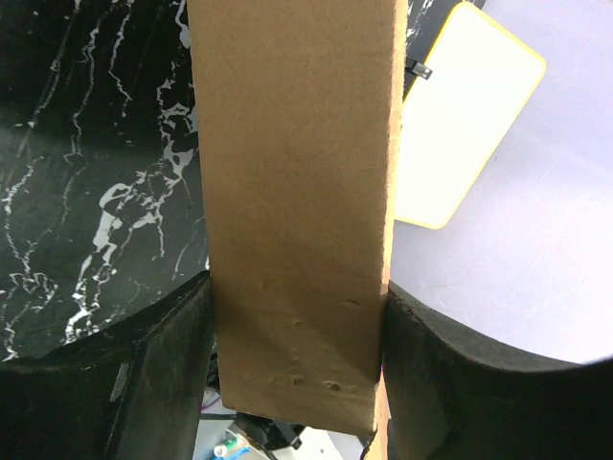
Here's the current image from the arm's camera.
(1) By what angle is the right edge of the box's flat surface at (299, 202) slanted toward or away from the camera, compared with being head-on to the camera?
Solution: 15 degrees toward
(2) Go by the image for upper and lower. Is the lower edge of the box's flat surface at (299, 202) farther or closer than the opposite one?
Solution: farther
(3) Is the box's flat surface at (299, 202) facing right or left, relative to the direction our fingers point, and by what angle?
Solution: 17 degrees left
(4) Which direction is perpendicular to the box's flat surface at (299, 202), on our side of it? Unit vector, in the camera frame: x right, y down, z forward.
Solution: x=-0.24, y=0.30, z=-0.92
